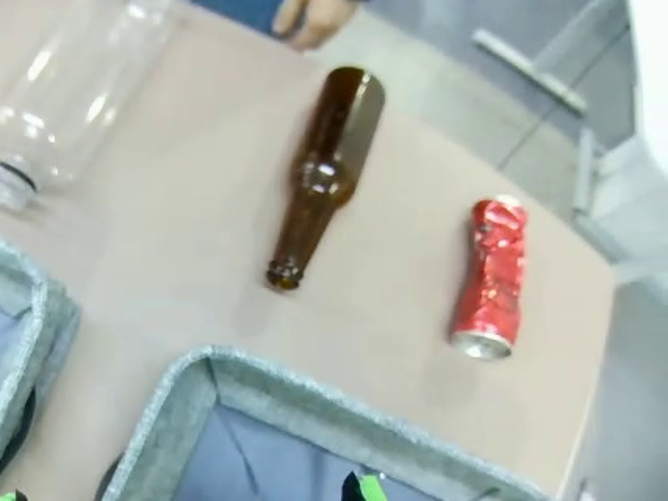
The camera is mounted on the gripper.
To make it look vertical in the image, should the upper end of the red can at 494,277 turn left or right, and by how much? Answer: Turn it 7 degrees left
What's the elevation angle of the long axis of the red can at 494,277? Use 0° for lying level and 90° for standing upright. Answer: 1 degree
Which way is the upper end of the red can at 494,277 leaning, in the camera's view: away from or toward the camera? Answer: Away
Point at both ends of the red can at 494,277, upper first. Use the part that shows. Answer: 502,195 and 481,358
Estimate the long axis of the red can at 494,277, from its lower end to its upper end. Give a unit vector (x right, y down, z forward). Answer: (0.22, -0.89, 0.40)
